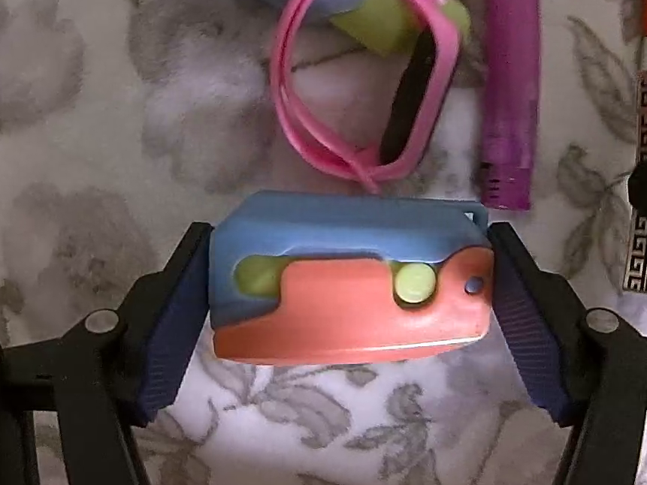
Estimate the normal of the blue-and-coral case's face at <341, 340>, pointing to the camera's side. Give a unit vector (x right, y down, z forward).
(0.02, 0.11, -0.99)
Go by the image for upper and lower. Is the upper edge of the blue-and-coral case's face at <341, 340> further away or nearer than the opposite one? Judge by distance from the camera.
nearer
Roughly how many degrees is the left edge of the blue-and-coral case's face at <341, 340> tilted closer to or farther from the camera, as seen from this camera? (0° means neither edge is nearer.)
3° closer
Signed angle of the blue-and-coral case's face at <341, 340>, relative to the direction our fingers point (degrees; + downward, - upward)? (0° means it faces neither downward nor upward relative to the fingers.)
-25
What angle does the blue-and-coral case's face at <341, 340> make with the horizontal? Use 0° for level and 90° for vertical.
8°
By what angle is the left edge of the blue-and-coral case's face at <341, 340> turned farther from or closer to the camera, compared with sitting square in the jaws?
3° closer
